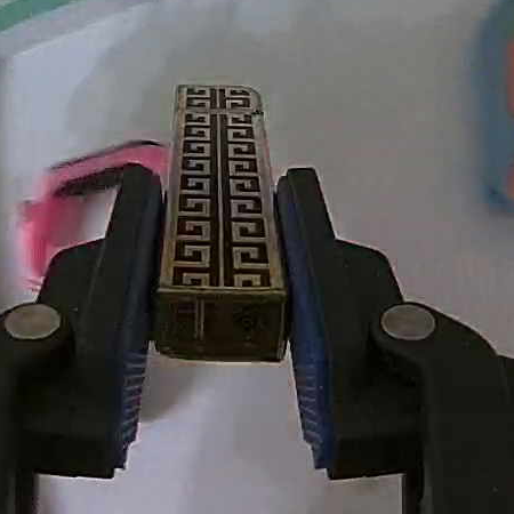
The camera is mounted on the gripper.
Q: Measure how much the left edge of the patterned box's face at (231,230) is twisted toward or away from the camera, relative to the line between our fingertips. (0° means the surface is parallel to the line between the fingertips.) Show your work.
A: Normal (right, down, forward): x=0.01, y=-0.80, z=-0.59
Line between the fingertips: x=1.00, y=-0.01, z=0.07
Result: 1° away
